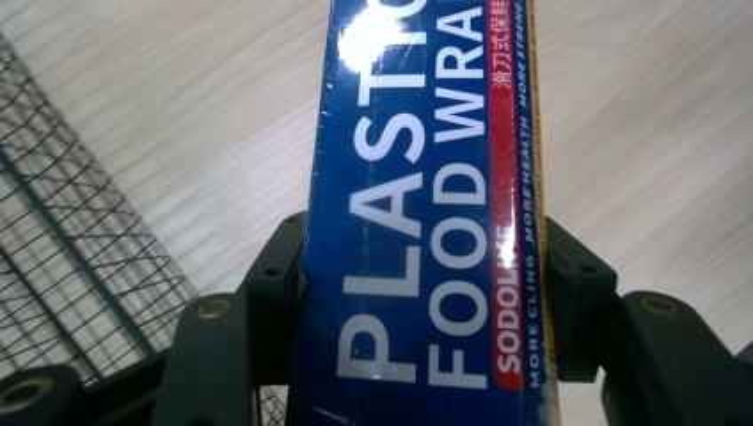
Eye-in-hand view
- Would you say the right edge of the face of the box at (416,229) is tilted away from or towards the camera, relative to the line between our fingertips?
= Towards.
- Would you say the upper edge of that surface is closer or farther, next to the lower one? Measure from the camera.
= Farther.
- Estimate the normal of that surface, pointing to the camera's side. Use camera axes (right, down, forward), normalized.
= x=-0.17, y=-0.27, z=-0.95
